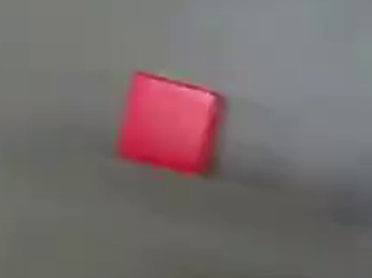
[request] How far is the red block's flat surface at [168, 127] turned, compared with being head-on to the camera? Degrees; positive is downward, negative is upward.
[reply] 0
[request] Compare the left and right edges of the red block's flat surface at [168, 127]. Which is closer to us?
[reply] Right.
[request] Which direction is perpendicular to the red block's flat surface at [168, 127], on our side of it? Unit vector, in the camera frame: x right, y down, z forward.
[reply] [-0.17, 0.02, -0.99]
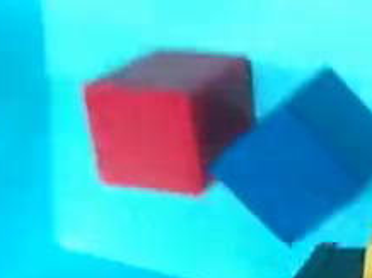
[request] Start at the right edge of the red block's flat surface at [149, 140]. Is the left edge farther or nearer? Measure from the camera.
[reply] Farther.
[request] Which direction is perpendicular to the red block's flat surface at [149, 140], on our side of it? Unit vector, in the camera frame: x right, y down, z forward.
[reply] [-0.51, 0.40, -0.76]
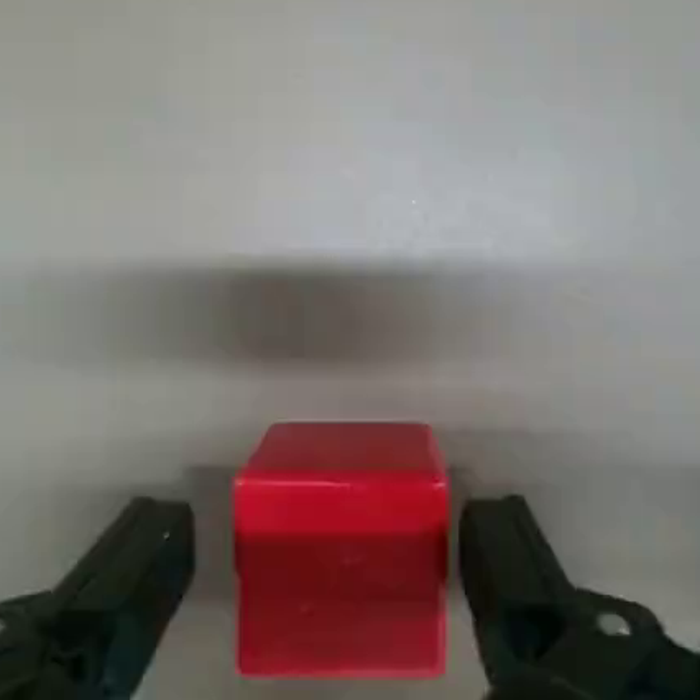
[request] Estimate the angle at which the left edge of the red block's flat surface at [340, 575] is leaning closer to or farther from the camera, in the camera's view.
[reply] Farther by 3°.
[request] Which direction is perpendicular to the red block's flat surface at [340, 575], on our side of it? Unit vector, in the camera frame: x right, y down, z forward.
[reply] [-0.03, 0.13, -0.99]
